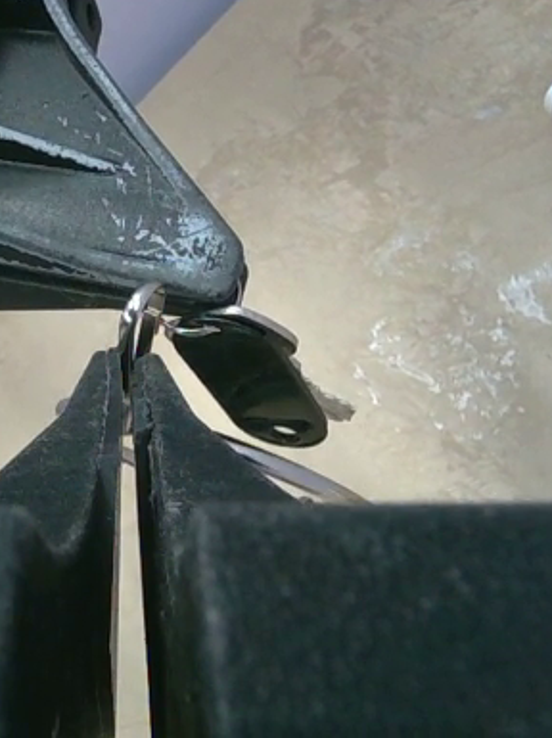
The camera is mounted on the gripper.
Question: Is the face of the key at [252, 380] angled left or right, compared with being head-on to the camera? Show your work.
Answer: Normal (right, down, forward): x=-0.18, y=0.73, z=-0.66
Result: left

